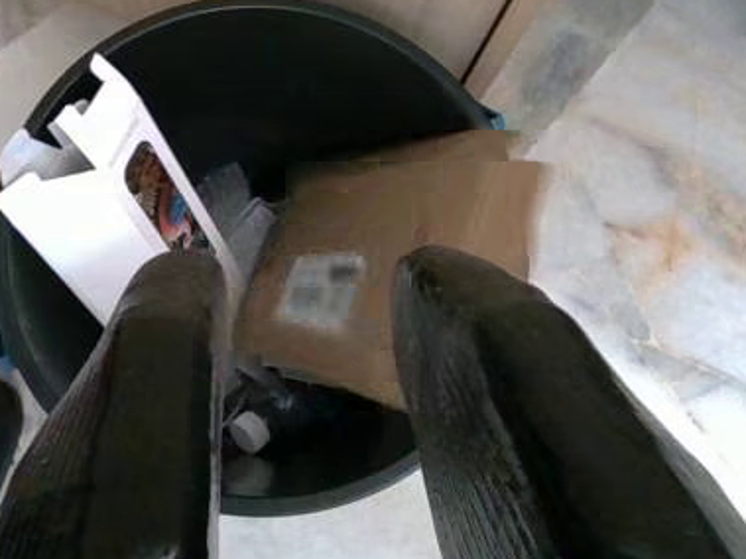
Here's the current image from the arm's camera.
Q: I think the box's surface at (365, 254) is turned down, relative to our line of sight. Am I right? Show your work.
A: Normal (right, down, forward): [-0.76, -0.25, -0.60]
Result: no
